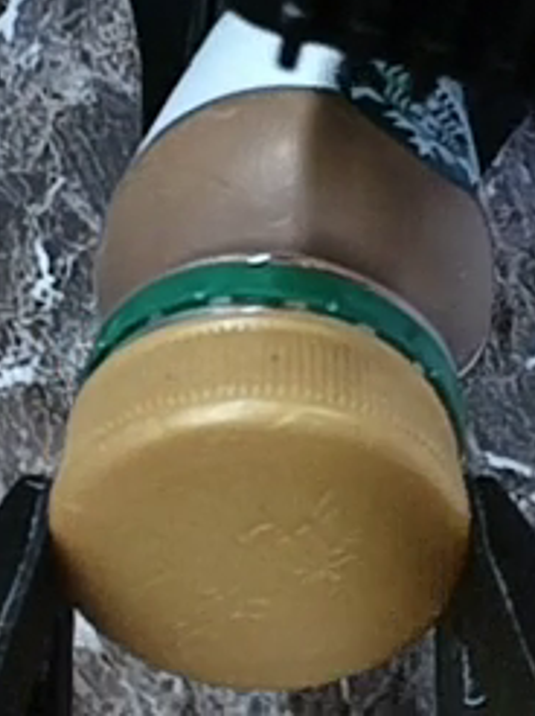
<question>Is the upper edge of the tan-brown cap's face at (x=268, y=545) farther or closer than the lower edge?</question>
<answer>Closer.</answer>
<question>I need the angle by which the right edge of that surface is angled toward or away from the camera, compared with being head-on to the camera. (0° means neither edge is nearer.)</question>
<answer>2° toward.</answer>
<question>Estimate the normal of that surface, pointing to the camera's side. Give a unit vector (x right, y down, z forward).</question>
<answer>(-0.03, 0.52, -0.85)</answer>
